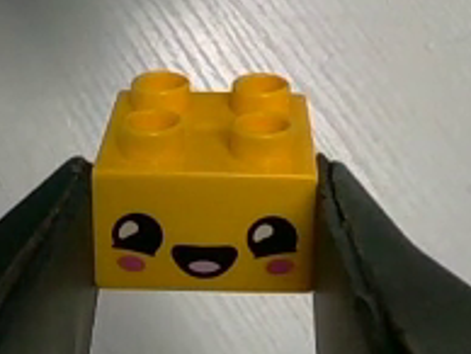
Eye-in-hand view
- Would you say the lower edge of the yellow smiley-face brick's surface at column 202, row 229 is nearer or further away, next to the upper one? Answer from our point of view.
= further away
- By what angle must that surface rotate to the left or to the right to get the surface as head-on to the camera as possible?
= turn it right by 2°
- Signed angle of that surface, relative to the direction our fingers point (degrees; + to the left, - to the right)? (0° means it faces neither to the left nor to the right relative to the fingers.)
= -1
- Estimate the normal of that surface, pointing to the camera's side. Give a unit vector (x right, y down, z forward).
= (0.00, 0.45, -0.89)
